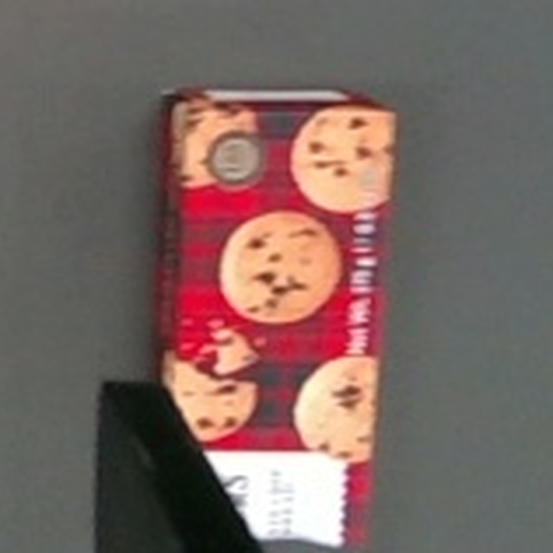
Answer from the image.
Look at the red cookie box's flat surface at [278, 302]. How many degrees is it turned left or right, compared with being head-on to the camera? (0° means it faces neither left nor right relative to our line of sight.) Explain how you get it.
Normal (right, down, forward): x=0.33, y=0.34, z=-0.88
Result: right by 21 degrees
